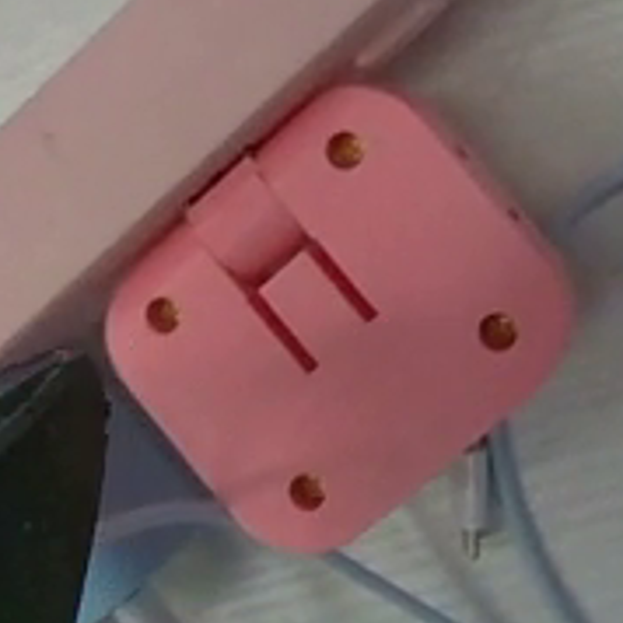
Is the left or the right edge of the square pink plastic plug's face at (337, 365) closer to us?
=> Right
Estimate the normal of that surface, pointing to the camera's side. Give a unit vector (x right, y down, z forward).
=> [-0.29, 0.14, -0.95]
